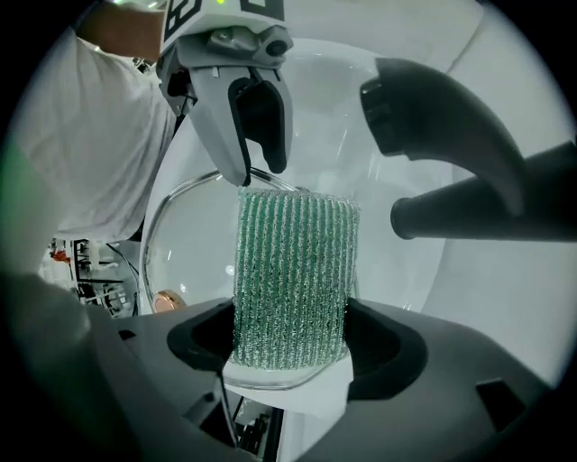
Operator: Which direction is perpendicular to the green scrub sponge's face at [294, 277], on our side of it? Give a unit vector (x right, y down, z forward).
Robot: (0.07, -0.24, -0.97)
